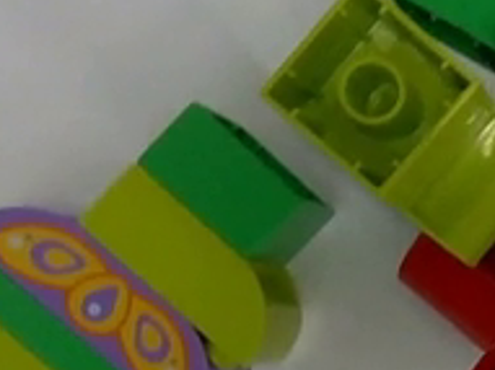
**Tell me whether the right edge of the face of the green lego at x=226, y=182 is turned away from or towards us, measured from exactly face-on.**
towards

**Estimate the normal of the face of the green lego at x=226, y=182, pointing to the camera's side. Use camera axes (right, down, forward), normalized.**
[-0.28, -0.10, -0.95]

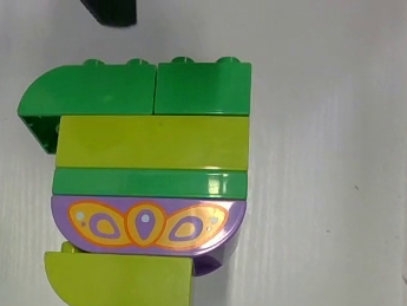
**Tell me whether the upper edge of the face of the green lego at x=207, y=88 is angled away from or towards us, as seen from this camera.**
away

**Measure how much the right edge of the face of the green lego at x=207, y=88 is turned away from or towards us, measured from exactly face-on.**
0 degrees

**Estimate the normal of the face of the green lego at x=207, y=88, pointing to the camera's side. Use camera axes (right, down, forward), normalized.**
[0.00, -0.48, -0.88]

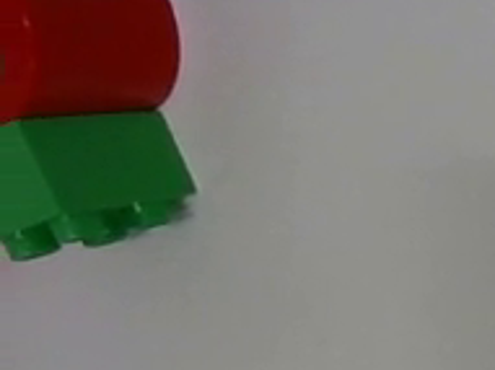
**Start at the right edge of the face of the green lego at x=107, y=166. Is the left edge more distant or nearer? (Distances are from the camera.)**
nearer

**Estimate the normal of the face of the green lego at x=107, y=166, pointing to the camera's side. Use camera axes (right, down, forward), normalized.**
[0.61, -0.11, -0.78]

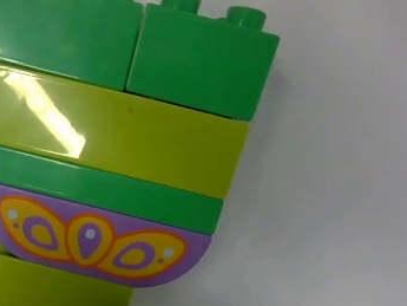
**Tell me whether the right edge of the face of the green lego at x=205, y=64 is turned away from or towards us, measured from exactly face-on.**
away

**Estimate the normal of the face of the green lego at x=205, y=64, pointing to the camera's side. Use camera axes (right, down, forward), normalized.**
[0.21, 0.07, -0.98]

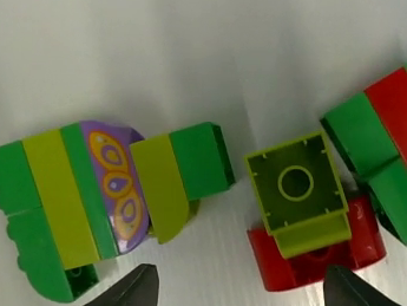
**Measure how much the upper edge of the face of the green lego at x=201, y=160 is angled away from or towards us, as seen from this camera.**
towards by 2 degrees

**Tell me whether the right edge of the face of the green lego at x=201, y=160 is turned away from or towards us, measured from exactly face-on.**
towards

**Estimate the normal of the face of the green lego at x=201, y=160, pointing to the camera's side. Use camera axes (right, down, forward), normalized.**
[-0.17, 0.02, -0.98]

